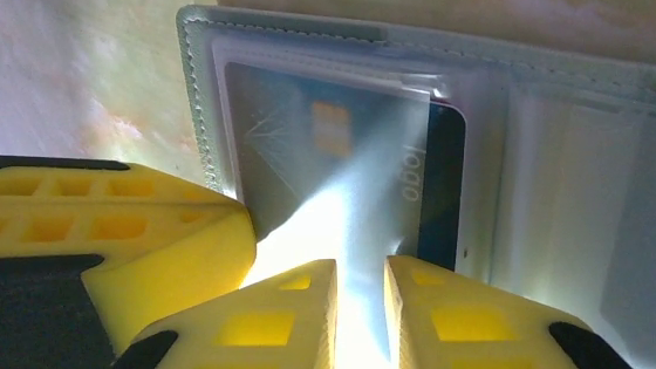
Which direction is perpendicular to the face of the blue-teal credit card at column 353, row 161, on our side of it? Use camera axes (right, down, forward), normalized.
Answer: [-0.59, 0.46, -0.67]
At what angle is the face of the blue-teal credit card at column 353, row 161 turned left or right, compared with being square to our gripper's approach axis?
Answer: Left by 33 deg
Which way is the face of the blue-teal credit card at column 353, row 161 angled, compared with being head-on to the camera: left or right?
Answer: Left
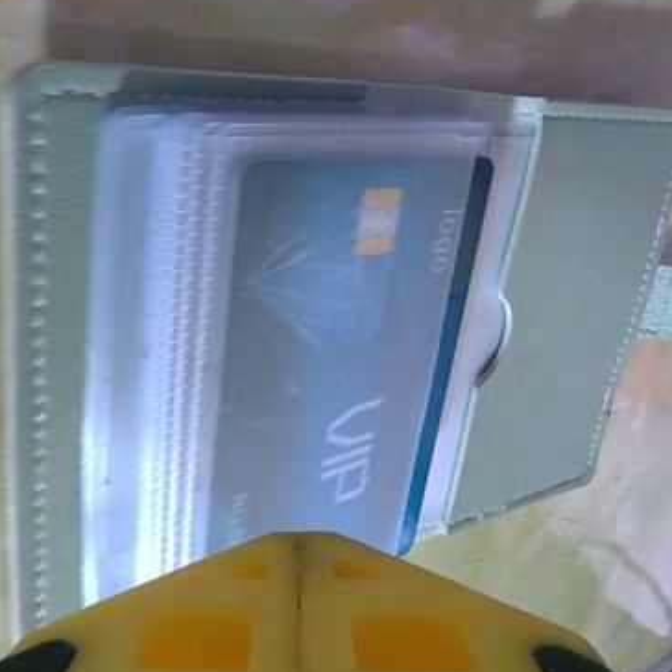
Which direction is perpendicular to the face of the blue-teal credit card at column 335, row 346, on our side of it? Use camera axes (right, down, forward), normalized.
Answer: [0.64, 0.37, -0.68]
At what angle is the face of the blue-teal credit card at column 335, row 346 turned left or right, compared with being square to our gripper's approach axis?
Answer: Right by 38 deg
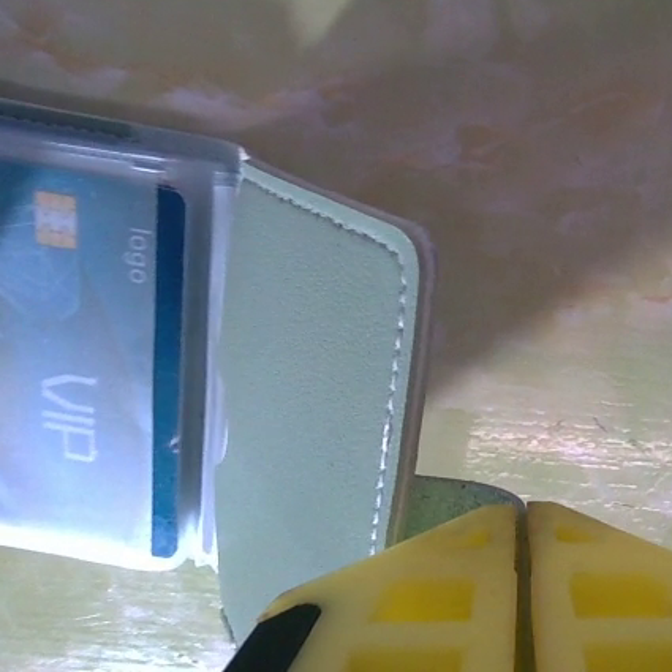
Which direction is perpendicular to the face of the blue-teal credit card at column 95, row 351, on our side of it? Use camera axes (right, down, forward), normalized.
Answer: [-0.28, 0.33, -0.90]
